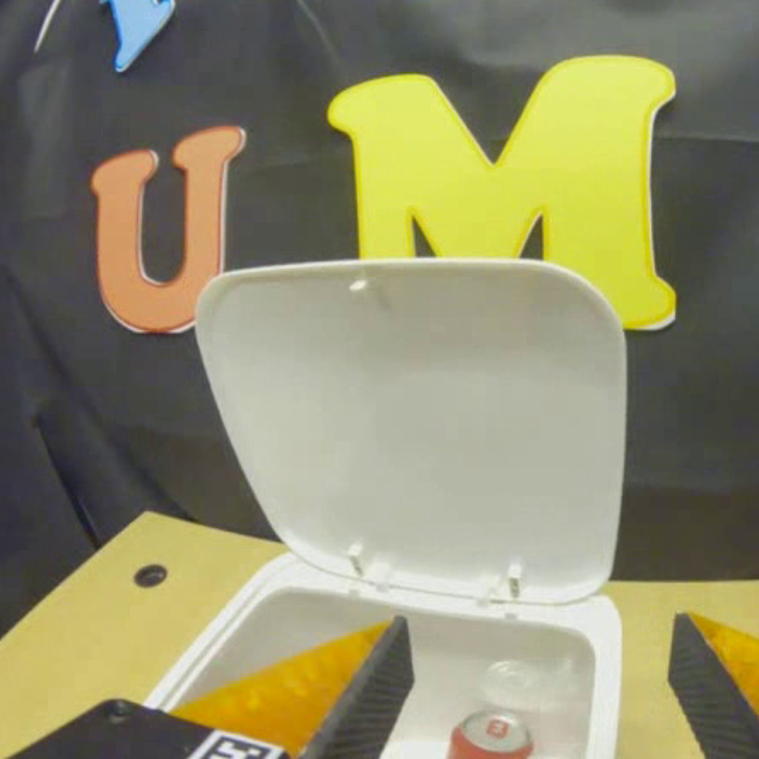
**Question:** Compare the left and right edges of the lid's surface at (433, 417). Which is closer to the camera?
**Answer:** Right

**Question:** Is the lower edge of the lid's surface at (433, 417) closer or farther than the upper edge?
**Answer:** Farther

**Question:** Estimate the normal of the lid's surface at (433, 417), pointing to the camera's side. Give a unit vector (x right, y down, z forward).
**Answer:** (-0.34, 0.49, -0.80)

